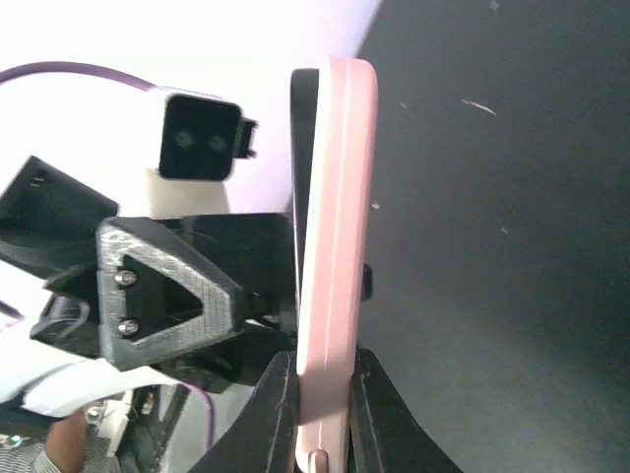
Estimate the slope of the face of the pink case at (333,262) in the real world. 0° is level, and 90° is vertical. 68 degrees
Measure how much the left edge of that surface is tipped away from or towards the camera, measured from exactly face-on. 5 degrees towards the camera
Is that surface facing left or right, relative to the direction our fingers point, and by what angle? 3 degrees right
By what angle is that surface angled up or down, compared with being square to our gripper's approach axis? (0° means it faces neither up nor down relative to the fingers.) 25 degrees up
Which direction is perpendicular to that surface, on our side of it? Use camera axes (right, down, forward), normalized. (0.03, 0.02, -1.00)
